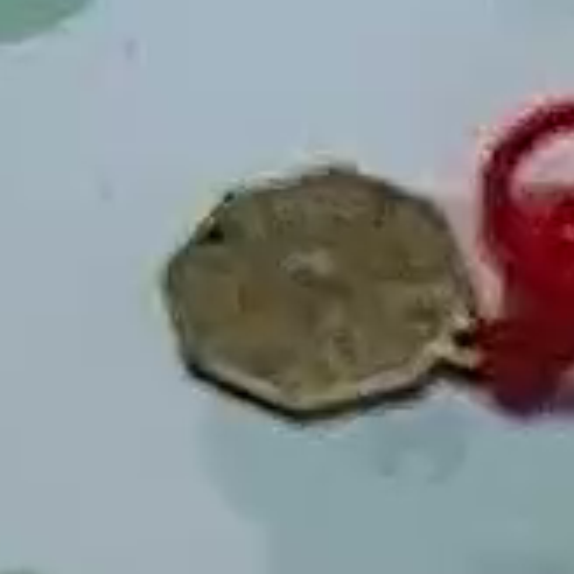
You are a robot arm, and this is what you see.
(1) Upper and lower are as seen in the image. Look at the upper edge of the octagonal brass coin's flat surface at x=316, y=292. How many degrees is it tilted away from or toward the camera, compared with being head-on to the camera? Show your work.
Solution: Normal (right, down, forward): [-0.05, -0.62, -0.78]
Result: 39° away from the camera.
